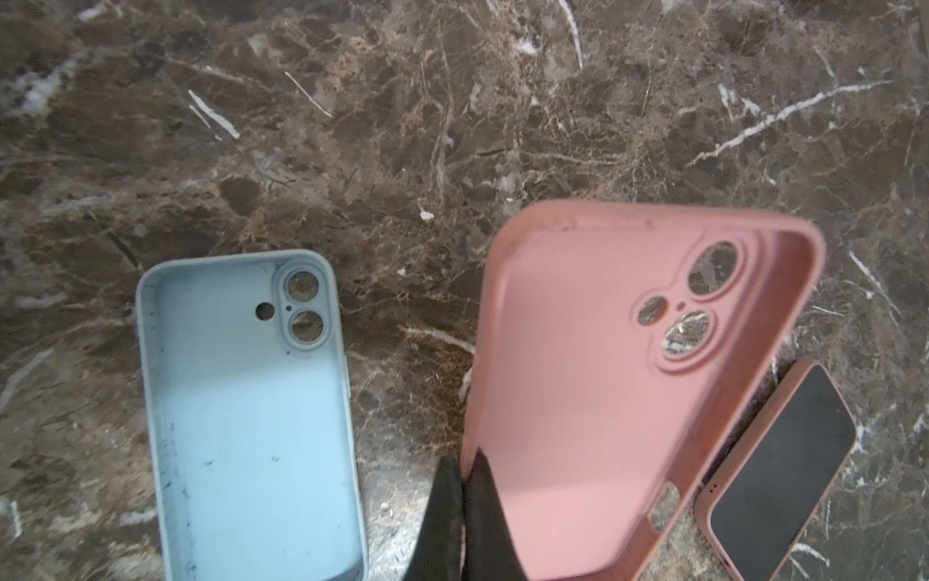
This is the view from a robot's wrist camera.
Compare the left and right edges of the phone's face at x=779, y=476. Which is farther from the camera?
the right edge
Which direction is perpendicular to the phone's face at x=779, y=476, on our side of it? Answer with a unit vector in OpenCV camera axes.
[0.28, -0.05, -0.96]
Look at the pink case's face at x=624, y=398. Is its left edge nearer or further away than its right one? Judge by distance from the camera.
nearer
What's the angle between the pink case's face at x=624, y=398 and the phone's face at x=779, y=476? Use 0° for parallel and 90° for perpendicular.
31°
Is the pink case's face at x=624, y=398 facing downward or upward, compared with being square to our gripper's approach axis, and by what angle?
0°
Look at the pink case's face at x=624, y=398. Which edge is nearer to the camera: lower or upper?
the upper edge
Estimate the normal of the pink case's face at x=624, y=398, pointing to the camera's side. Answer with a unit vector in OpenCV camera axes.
[0.10, 0.45, -0.89]
